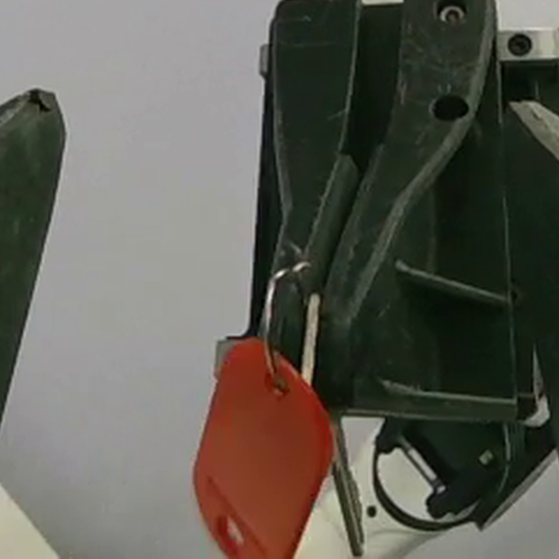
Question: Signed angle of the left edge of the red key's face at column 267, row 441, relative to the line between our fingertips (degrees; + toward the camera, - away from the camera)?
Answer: -26

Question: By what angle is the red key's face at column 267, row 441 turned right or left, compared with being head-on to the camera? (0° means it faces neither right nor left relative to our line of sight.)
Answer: 29 degrees left

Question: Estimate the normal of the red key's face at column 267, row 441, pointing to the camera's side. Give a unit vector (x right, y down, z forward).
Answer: [-0.47, -0.19, -0.86]

